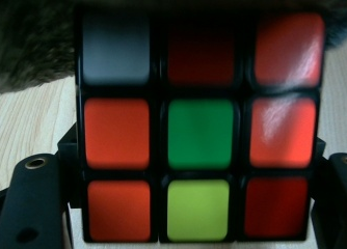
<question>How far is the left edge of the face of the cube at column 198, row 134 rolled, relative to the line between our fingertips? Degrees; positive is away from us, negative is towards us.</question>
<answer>1</answer>
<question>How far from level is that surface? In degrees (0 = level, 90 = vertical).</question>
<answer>37°.</answer>
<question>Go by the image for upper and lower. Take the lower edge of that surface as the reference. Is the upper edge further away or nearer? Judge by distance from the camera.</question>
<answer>Nearer.</answer>
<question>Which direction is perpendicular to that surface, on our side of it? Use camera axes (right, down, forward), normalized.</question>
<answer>x=0.03, y=0.16, z=-0.99</answer>
